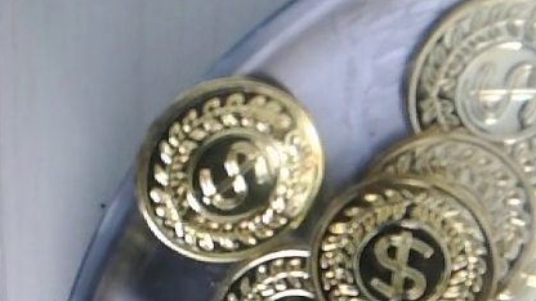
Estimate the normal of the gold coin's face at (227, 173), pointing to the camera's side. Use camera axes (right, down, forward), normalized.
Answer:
(0.21, 0.26, -0.94)
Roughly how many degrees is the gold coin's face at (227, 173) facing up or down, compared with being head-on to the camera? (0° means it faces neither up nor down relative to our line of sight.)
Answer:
17° down
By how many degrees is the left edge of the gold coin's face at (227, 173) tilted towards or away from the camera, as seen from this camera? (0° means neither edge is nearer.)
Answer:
9° towards the camera
